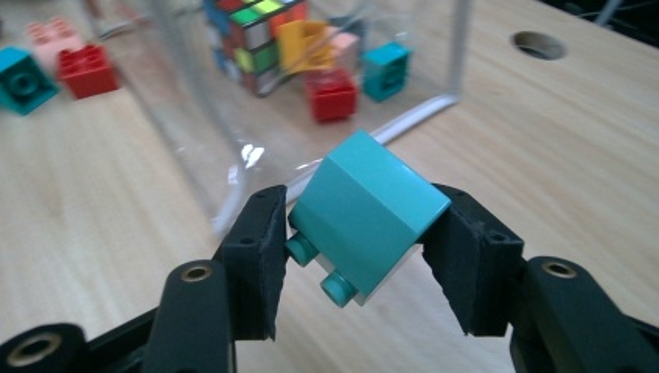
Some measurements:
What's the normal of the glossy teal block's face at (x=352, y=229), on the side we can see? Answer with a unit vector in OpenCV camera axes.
(-0.47, 0.14, -0.87)
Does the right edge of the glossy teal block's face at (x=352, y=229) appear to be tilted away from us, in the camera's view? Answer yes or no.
no
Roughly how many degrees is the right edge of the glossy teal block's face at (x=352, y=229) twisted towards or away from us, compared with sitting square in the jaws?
towards us by 29 deg
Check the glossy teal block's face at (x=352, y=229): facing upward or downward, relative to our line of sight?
downward
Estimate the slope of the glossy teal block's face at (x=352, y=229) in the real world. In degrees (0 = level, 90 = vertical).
54 deg
